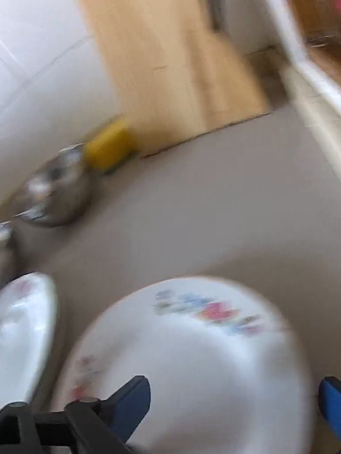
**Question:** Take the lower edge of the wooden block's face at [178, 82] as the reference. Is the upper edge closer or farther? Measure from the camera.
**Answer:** closer

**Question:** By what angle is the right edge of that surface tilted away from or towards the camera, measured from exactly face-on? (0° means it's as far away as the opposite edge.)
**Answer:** 8 degrees towards

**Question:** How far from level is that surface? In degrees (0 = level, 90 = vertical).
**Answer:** 90 degrees

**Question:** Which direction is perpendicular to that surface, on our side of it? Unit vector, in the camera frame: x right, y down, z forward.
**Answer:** x=-0.11, y=0.71, z=-0.70

